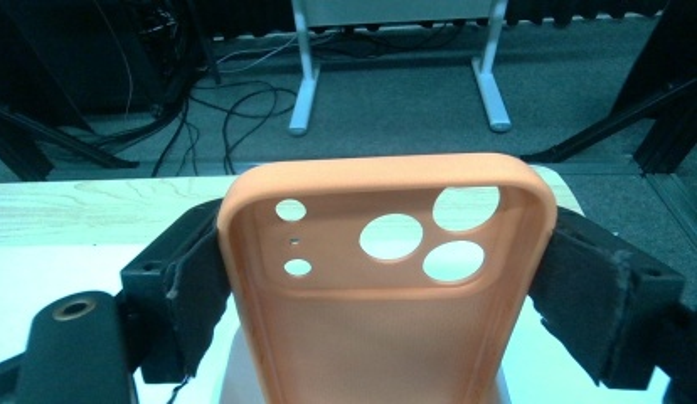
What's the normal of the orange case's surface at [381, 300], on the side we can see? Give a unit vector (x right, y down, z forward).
x=0.00, y=0.48, z=-0.88

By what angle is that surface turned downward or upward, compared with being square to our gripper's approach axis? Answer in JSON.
{"direction": "down", "degrees": 11}

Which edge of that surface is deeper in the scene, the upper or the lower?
The lower edge.

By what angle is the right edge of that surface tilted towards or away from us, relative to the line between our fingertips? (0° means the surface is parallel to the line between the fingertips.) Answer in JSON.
{"direction": "towards", "degrees": 1}

